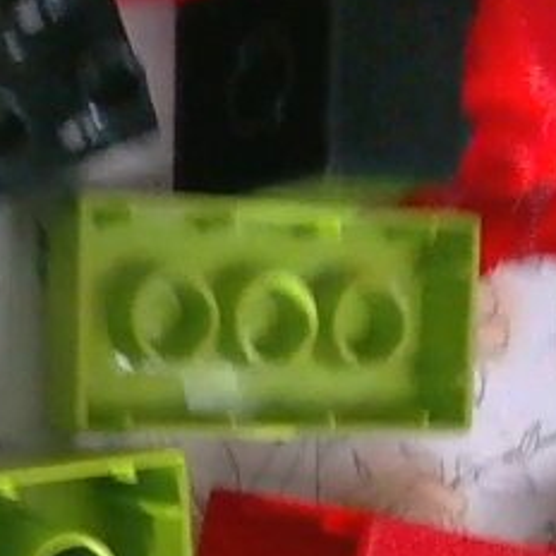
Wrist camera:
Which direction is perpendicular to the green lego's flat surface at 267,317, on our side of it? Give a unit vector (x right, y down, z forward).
x=0.58, y=0.00, z=-0.82
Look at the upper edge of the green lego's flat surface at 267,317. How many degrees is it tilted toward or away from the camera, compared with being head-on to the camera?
2 degrees toward the camera
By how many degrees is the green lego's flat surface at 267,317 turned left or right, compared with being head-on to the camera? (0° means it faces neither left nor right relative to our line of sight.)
35 degrees right
